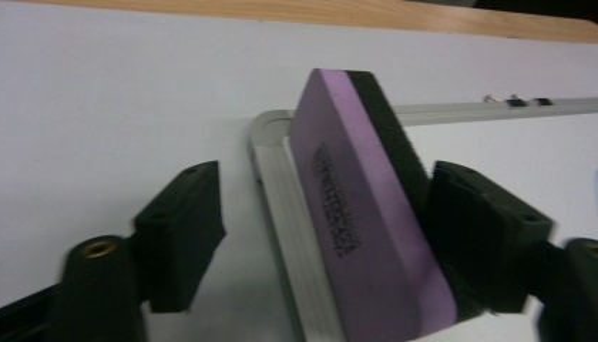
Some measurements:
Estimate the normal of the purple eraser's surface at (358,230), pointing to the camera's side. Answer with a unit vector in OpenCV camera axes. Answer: x=-0.91, y=0.05, z=-0.41
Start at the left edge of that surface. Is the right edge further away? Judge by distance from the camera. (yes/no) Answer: No
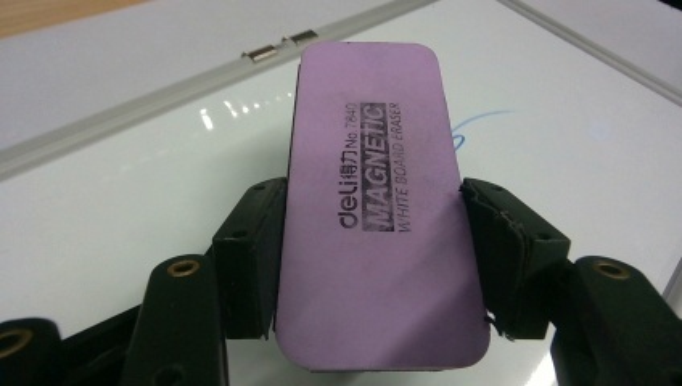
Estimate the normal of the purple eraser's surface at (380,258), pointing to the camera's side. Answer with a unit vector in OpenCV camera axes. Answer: x=0.03, y=-0.39, z=-0.92
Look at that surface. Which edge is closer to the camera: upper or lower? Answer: Lower
